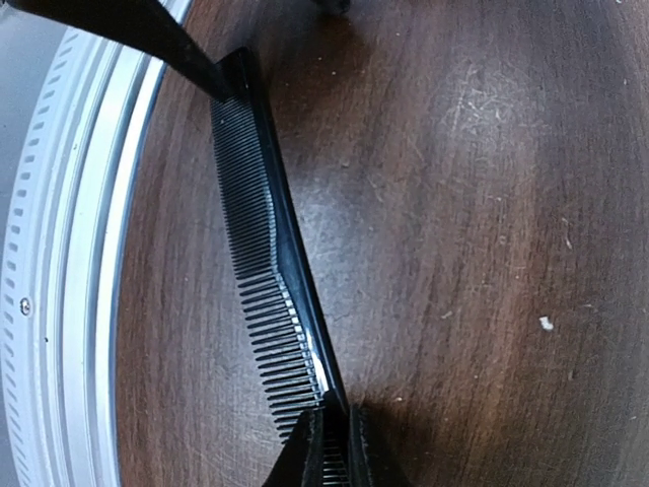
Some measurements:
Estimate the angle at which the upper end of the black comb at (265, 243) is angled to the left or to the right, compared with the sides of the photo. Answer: 12° to the left.
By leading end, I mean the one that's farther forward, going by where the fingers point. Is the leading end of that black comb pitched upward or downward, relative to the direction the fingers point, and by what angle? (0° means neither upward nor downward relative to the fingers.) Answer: 57° upward.
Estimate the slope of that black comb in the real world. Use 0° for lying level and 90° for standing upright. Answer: 0°.
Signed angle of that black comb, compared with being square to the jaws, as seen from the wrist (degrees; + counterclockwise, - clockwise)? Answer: 16
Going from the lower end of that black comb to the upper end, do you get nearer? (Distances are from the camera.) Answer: No.
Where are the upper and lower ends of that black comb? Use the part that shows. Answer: (229, 50) and (314, 432)
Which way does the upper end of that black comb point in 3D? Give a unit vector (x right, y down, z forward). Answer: (-0.24, -0.96, 0.17)
